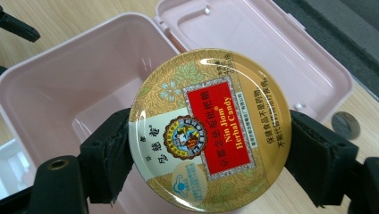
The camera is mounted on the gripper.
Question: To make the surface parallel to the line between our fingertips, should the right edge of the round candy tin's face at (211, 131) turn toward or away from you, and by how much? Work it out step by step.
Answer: Normal (right, down, forward): [0.04, -0.05, -1.00]
Line between the fingertips: [1.00, 0.01, 0.01]
Result: turn it toward me by 2°

